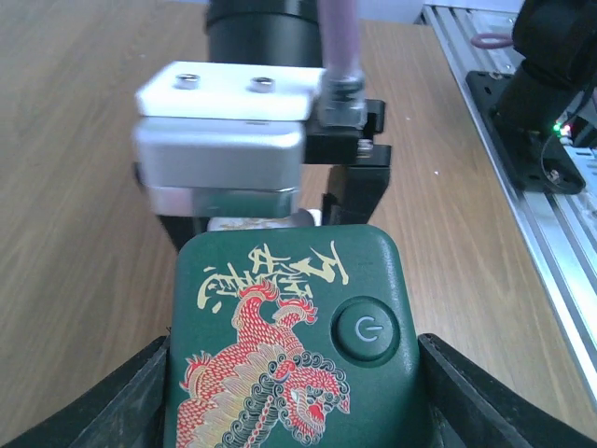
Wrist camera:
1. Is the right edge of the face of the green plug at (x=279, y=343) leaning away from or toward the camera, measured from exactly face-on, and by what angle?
0°.
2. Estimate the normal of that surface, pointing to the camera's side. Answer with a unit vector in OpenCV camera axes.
[0.04, -0.42, -0.91]
